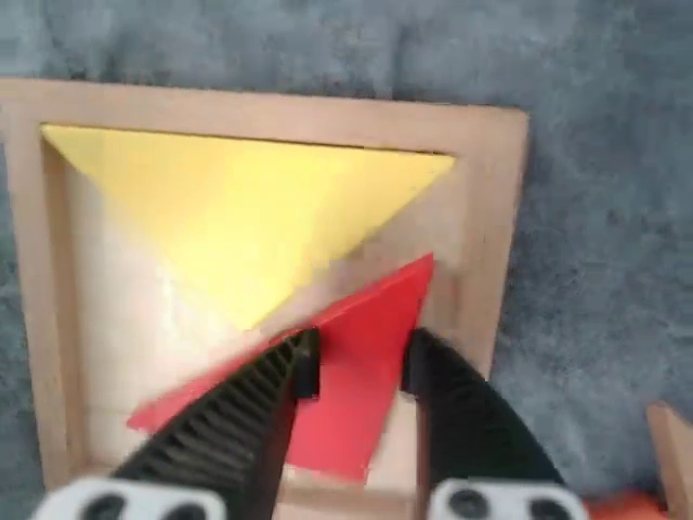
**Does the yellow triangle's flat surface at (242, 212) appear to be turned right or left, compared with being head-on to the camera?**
left

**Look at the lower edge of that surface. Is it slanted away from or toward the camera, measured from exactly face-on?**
away from the camera

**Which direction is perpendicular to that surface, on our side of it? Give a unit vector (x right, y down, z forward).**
[-0.10, 0.32, -0.94]

